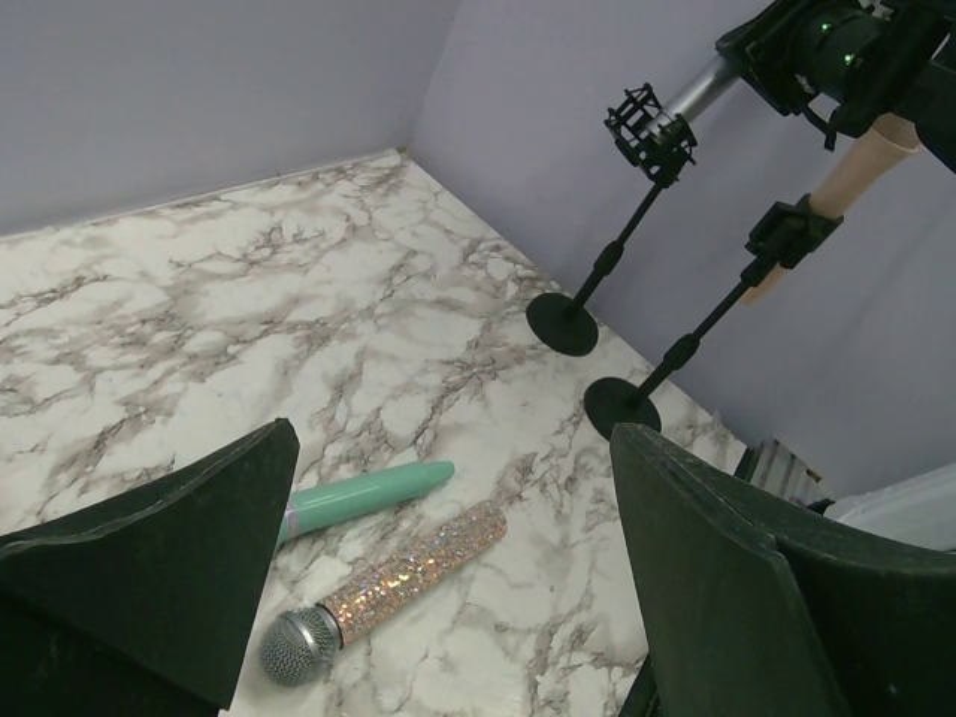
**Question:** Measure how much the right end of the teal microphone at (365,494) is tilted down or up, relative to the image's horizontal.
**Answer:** up by 16°

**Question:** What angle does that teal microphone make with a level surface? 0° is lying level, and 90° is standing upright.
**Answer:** 3°

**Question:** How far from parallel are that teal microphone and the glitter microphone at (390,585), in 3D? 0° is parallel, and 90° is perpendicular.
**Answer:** 11°

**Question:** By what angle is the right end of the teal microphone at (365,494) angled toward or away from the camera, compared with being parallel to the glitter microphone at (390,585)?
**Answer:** toward the camera by 4°

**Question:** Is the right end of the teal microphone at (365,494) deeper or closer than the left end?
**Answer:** deeper

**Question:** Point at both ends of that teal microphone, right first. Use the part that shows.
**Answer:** (454,467) and (270,522)

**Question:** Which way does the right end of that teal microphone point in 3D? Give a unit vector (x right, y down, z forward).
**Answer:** x=0.76, y=-0.11, z=0.64

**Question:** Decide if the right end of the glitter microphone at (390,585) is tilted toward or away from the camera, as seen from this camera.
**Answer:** away from the camera

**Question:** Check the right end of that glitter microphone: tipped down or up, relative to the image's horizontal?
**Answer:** up

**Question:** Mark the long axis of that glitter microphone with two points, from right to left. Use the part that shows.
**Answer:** (500,510) and (264,671)

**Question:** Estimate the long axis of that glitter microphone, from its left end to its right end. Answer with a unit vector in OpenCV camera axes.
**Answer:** x=0.66, y=-0.25, z=0.71

